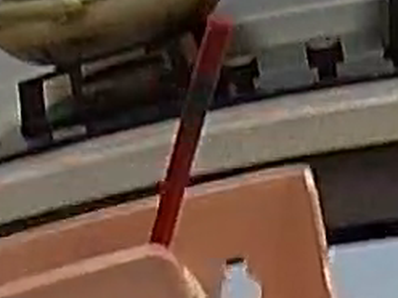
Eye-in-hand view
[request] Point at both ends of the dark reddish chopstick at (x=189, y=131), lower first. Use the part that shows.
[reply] (x=159, y=247) and (x=222, y=16)
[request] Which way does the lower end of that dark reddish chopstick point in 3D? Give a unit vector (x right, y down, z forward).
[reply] (-0.23, 0.94, 0.26)
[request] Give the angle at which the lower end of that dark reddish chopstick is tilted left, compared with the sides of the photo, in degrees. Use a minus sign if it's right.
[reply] 15
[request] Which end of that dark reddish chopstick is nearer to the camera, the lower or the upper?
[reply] the upper end
